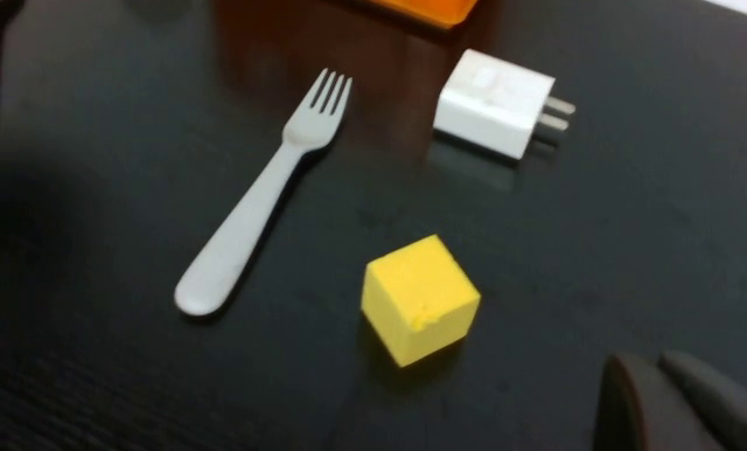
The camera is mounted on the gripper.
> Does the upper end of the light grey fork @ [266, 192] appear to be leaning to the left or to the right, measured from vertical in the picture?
right
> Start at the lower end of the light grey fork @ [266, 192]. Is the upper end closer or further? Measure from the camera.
further
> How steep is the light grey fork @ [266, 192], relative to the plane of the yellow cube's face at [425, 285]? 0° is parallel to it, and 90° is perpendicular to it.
4 deg
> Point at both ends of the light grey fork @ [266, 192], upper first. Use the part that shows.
[342, 74] and [187, 314]
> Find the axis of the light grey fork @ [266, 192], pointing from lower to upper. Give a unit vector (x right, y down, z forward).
x=0.35, y=-0.71, z=0.61
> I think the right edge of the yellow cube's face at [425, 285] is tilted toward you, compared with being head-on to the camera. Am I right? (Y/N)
N
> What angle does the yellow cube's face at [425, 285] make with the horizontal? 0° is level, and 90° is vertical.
2 deg
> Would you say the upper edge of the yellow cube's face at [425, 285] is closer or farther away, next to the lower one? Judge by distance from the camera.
farther away
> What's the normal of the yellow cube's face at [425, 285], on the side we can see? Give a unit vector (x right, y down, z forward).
x=0.09, y=-0.57, z=-0.82
